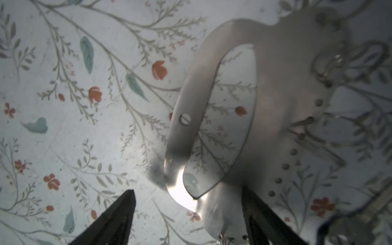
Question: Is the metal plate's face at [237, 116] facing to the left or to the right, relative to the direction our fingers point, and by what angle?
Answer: to the left by 10 degrees

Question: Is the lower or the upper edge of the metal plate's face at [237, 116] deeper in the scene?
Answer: the lower edge

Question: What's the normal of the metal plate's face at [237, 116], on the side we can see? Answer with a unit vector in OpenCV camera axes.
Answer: [-0.12, 0.22, -0.97]

